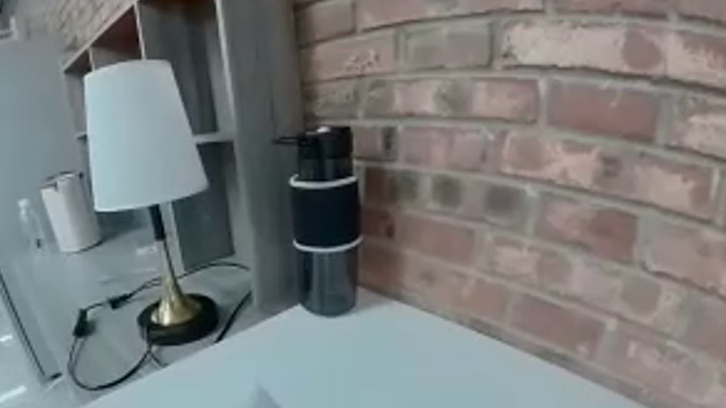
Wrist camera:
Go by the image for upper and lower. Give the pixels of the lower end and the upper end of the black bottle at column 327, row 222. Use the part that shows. column 328, row 314 and column 323, row 125
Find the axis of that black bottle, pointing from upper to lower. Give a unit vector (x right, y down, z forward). x=0.00, y=0.98, z=0.20
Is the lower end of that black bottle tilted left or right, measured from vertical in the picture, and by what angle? right by 1 degree
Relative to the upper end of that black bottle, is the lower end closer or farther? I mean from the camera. farther
